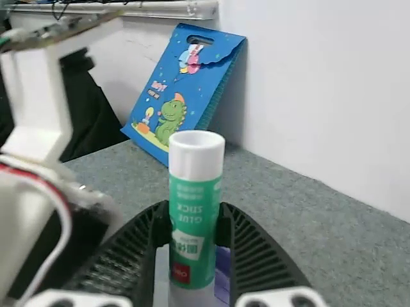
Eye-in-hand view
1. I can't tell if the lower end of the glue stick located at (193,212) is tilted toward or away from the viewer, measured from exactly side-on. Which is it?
Away.
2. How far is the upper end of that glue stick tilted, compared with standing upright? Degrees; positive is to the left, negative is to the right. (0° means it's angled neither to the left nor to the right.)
-7
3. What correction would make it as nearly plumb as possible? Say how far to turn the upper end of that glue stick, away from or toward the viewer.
Turn it toward the viewer by 10 degrees.
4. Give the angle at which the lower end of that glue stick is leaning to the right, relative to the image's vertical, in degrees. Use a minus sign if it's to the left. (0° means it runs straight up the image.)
-3
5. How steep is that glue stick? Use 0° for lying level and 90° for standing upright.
78 degrees.
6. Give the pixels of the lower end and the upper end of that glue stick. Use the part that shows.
(189,306) and (197,130)
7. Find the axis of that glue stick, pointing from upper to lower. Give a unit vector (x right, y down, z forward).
x=-0.05, y=0.94, z=0.33
